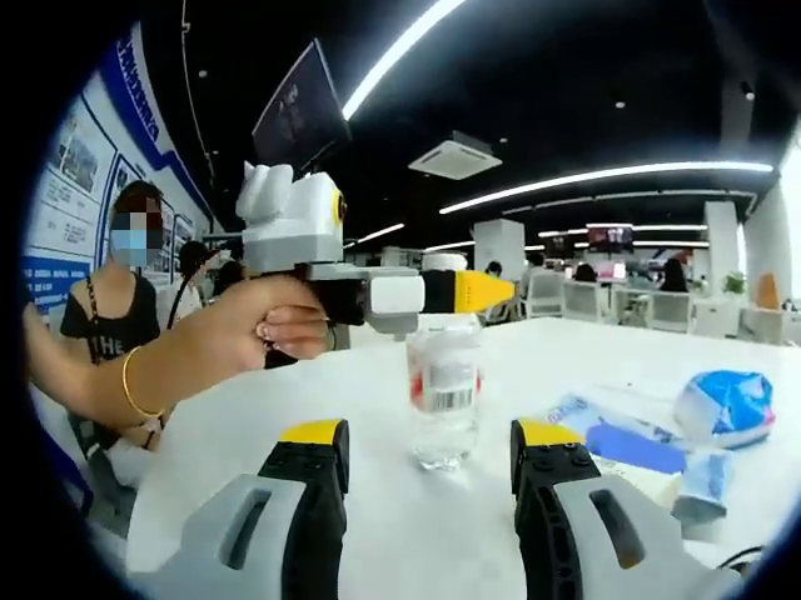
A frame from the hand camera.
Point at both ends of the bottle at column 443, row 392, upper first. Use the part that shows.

column 445, row 313 and column 439, row 470

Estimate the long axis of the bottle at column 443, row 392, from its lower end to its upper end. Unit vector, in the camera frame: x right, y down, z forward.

x=-0.01, y=-0.99, z=-0.15

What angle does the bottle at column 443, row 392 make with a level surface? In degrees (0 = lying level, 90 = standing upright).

85°

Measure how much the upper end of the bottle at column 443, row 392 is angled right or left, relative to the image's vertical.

2° right

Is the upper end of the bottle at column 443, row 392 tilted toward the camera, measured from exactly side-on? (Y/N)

Y

